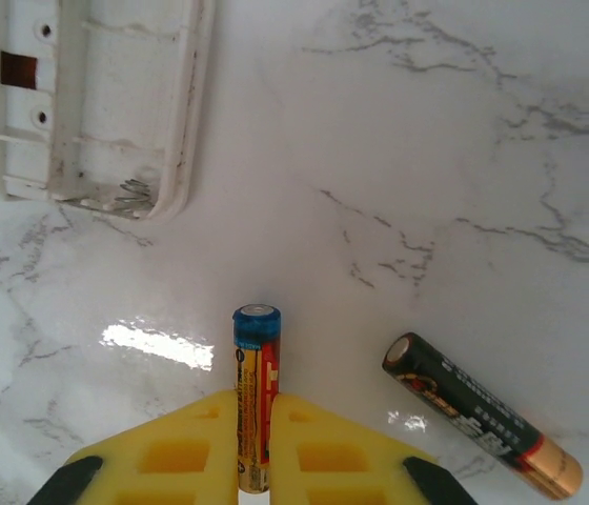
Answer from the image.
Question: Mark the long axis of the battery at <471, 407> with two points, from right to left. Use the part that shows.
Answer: <576, 491> and <392, 344>

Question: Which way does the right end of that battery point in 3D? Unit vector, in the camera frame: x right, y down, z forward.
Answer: [0.78, 0.63, 0.01]

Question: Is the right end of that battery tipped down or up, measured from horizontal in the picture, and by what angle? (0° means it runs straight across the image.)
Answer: Down by 39°.

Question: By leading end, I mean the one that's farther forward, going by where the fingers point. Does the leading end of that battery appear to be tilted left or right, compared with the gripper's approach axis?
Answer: Left.

